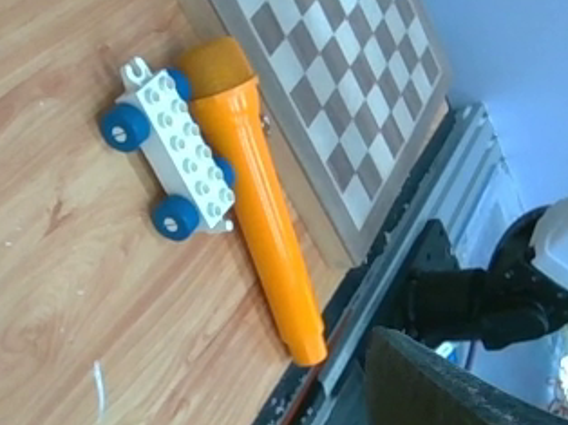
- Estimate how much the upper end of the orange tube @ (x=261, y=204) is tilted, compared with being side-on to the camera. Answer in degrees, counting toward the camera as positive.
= 21
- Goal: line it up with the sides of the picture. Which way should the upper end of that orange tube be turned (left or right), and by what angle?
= turn it right by 18 degrees
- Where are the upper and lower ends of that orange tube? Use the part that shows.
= (x=209, y=43) and (x=313, y=365)
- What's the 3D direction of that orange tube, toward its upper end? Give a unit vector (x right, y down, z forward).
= [-0.28, -0.89, -0.37]
